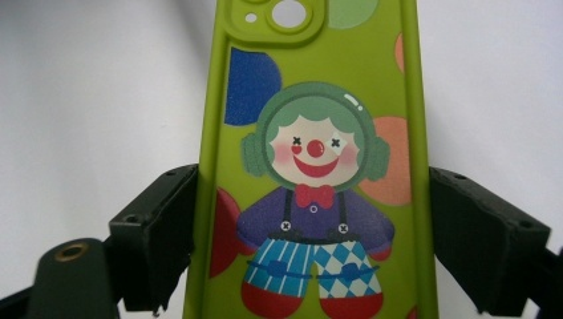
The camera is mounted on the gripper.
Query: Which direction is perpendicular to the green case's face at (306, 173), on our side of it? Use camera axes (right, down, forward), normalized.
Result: x=-0.03, y=-0.21, z=-0.98
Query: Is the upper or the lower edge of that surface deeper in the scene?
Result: The upper edge
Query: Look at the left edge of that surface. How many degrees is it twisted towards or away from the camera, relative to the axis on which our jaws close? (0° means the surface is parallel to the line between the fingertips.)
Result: 2 deg away from the camera
